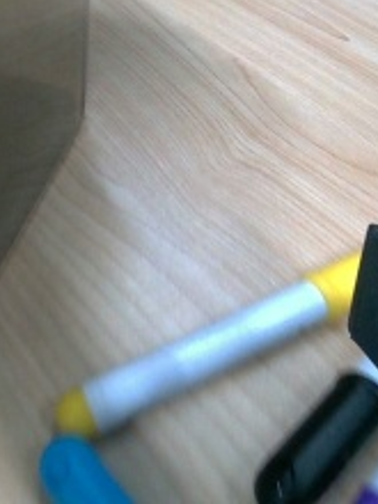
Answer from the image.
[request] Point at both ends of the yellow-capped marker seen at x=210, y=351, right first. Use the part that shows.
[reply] x=369, y=272 and x=56, y=425
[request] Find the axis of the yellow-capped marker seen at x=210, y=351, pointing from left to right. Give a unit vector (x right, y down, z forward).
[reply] (0.87, -0.39, 0.31)
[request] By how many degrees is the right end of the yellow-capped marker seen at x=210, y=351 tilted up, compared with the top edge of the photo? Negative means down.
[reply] 26
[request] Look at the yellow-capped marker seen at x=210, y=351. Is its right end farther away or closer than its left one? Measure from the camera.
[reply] farther away
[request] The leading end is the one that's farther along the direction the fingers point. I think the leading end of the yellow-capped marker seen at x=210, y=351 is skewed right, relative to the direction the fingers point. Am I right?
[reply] yes
